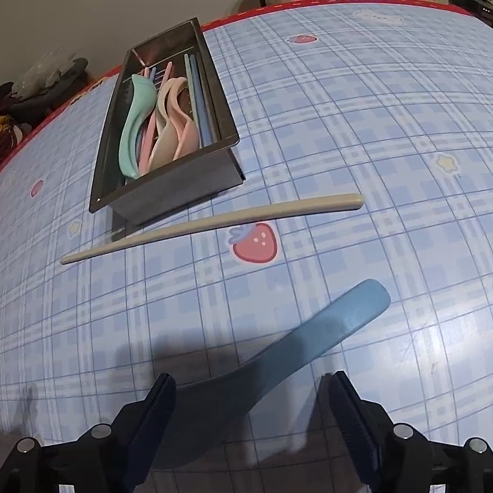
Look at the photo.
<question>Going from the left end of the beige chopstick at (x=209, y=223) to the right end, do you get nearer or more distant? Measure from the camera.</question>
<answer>nearer</answer>
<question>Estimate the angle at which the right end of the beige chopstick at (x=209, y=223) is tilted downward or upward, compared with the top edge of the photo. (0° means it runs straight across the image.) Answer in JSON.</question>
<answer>{"direction": "up", "degrees": 12}</answer>
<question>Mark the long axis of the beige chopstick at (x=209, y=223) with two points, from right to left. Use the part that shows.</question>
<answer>(x=363, y=201) and (x=60, y=263)</answer>
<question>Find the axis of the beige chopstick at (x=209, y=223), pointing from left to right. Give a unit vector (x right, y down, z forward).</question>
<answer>x=0.95, y=-0.14, z=-0.26</answer>
